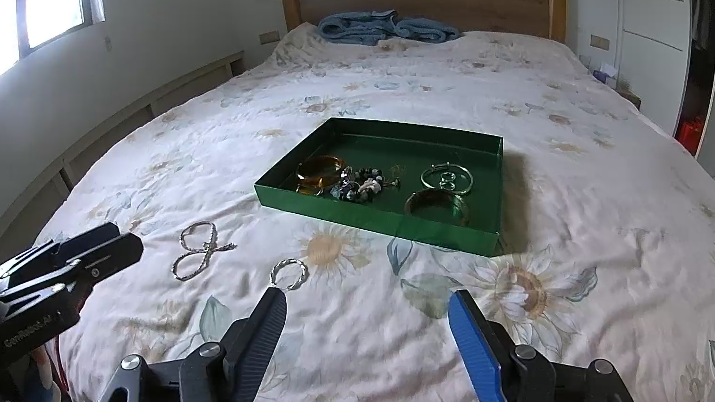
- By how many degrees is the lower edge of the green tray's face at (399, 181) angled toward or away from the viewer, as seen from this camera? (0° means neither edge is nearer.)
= toward by 56°
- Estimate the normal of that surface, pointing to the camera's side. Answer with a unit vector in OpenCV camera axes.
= (-0.09, -0.79, -0.60)
